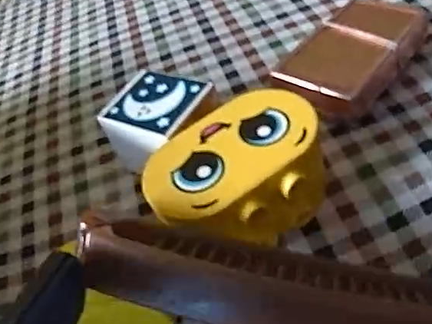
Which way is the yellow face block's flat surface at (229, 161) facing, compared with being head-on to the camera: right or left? Left.
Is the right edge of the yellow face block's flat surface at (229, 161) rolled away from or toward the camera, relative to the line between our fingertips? Toward the camera.
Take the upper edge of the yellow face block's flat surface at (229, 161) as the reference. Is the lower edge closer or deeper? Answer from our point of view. Closer.
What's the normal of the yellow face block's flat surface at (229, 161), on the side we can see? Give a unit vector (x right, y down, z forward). [-0.24, -0.64, -0.73]
